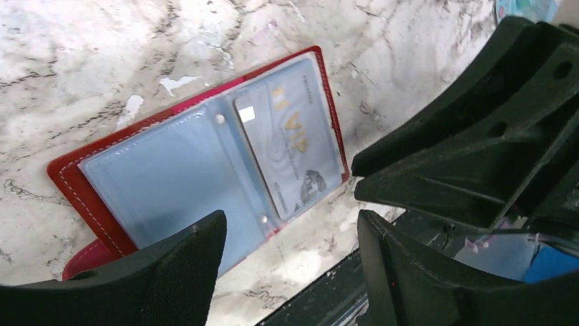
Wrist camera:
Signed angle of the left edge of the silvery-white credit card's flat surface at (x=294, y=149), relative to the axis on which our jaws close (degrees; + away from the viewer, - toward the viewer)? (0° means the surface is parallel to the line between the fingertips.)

-39

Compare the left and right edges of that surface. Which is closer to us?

Left.

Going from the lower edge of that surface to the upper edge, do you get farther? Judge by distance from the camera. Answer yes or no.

No.

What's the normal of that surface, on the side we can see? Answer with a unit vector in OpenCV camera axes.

[0.60, 0.22, -0.77]

